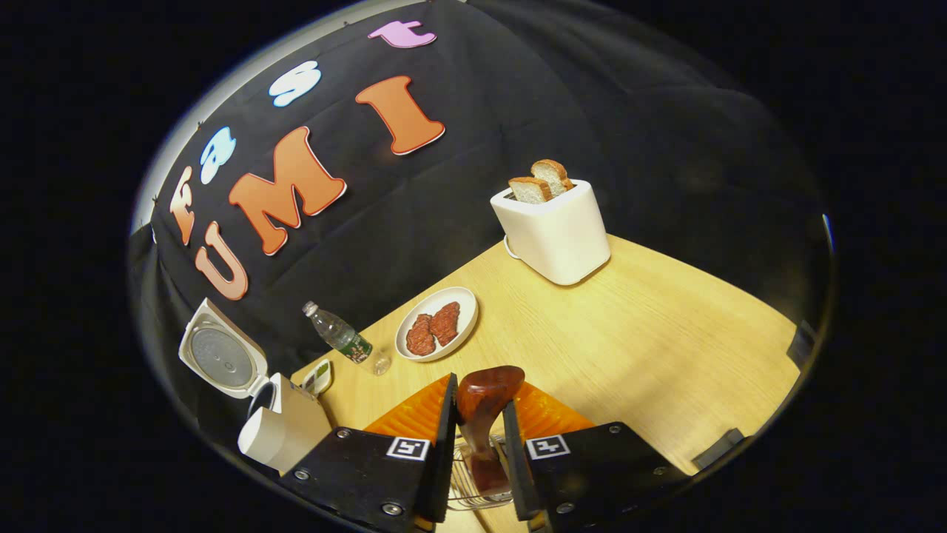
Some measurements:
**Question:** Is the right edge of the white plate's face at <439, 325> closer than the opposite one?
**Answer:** Yes

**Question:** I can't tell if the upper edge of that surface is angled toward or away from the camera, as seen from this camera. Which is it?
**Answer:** Away from the camera

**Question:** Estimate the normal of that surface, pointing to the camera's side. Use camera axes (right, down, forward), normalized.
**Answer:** [-0.51, -0.74, -0.44]

